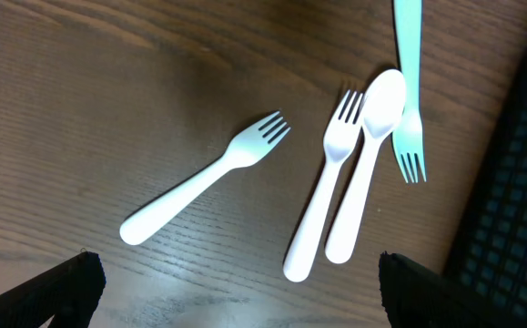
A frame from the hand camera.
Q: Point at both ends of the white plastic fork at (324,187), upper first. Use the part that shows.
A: (355,91) and (293,281)
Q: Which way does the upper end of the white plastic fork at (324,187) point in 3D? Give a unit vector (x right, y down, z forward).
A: (0.30, -0.95, -0.05)
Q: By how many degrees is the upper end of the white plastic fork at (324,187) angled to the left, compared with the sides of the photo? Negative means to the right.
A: -18
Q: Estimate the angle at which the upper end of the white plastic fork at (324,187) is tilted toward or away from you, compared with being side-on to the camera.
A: 4° toward
